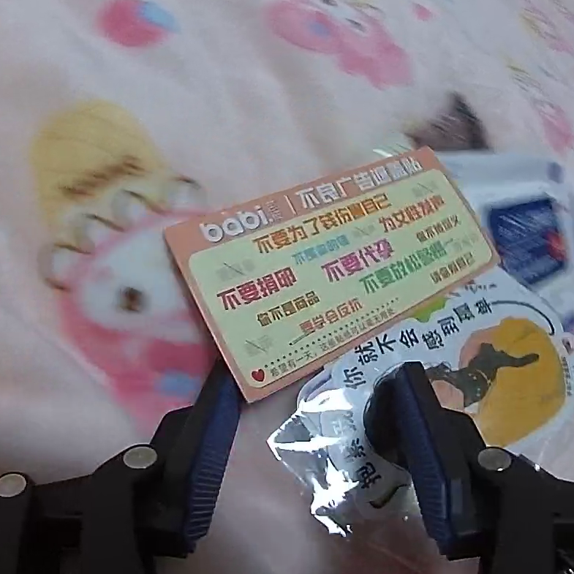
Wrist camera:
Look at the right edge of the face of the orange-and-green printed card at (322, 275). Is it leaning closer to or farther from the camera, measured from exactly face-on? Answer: Farther.
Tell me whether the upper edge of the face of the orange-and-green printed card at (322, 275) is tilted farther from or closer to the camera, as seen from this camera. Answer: Farther.
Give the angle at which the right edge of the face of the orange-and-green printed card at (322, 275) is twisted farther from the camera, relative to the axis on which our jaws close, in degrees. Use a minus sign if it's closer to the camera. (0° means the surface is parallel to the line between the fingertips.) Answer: 19
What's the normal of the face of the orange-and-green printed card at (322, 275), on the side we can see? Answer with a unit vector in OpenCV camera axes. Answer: (0.29, -0.28, -0.92)
